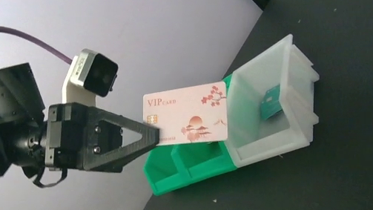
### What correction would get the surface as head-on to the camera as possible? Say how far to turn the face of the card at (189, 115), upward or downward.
turn it 13 degrees down

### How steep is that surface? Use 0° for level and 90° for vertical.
44 degrees

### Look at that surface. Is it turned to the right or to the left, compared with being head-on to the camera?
left

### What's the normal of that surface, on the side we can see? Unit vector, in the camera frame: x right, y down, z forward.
[-0.37, -0.24, -0.90]

